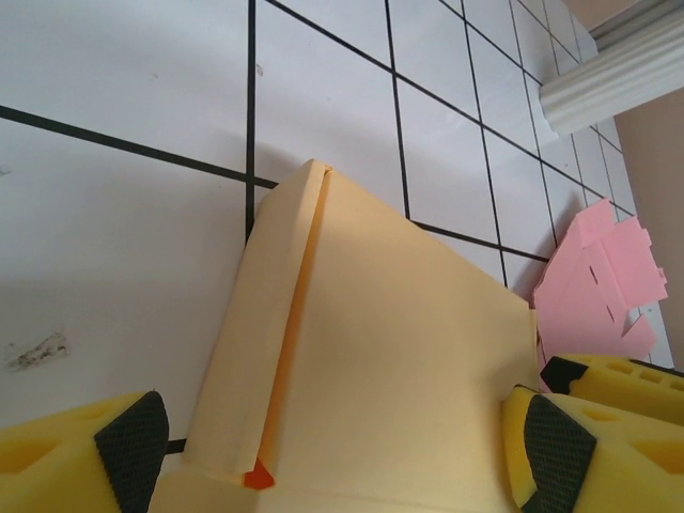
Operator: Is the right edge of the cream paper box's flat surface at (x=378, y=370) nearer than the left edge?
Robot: no
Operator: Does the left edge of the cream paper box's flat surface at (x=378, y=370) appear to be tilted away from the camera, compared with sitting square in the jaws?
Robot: no
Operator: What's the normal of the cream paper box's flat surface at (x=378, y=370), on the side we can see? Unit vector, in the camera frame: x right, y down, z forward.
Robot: [0.64, -0.28, -0.72]
